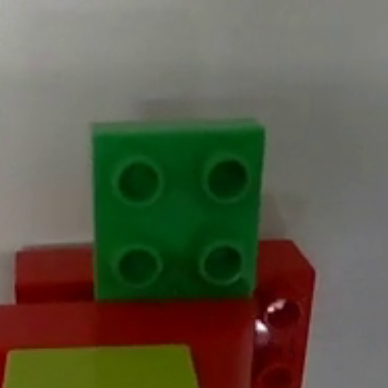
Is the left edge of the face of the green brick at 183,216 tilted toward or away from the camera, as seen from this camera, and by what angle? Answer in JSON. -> {"direction": "toward", "degrees": 6}
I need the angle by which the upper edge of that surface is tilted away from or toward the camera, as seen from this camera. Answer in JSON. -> {"direction": "toward", "degrees": 18}
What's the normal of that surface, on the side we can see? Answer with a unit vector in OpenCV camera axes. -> [0.12, 0.28, -0.95]
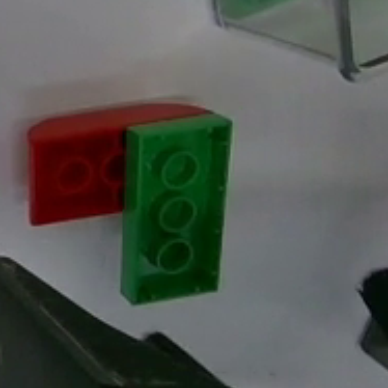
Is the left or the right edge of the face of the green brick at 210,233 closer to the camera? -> Left
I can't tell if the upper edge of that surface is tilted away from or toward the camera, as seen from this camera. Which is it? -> Toward
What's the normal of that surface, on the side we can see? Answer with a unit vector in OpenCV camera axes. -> [0.52, 0.32, -0.79]
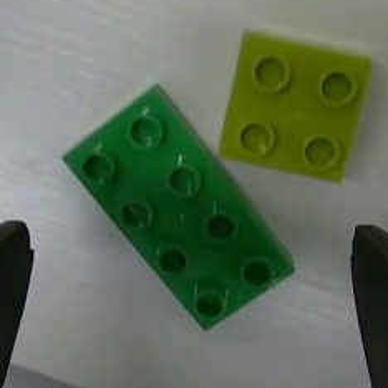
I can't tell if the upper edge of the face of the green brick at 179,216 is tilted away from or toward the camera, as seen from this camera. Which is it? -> Toward
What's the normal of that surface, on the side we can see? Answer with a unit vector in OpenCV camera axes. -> [-0.09, 0.27, -0.96]
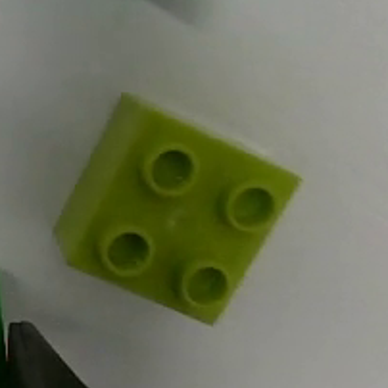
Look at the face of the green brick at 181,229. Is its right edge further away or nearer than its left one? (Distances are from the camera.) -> Further away
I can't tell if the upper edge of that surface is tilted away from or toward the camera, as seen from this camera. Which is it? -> Toward
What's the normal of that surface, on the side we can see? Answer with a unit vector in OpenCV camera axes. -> [0.27, 0.29, -0.92]
